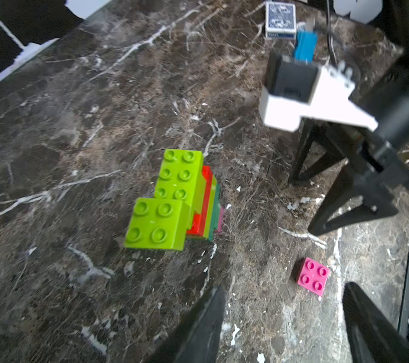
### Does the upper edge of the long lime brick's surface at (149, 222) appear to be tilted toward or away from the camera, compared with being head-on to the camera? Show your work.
Normal (right, down, forward): (-0.15, -0.38, -0.91)
Result: Away from the camera.

